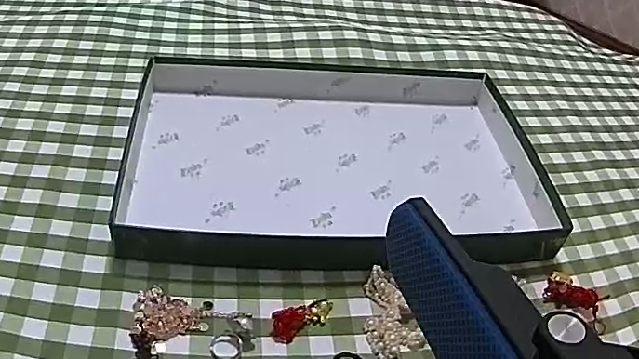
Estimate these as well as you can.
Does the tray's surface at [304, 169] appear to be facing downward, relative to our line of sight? Nope
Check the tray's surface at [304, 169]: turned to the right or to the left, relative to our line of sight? To the right
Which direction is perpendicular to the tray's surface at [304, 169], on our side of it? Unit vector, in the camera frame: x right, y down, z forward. [0.16, -0.73, -0.66]
